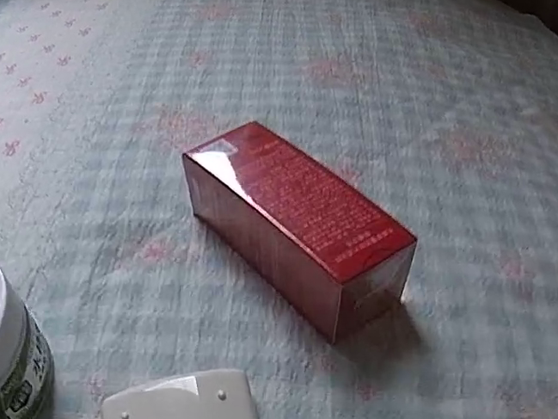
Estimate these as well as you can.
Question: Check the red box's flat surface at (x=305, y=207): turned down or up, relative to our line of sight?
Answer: up

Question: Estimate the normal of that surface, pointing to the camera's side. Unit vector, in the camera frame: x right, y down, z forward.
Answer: [-0.02, -0.72, -0.69]

